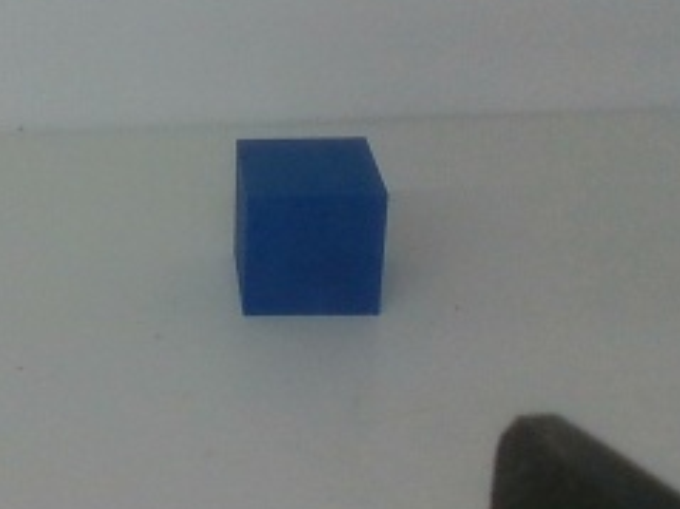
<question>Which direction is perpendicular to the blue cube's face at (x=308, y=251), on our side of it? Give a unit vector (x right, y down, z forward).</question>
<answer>(0.10, 0.51, -0.85)</answer>
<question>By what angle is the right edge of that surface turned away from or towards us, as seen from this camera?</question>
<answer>Away by 5°</answer>
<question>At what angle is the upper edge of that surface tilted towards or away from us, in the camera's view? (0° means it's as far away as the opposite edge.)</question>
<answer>Towards by 31°</answer>
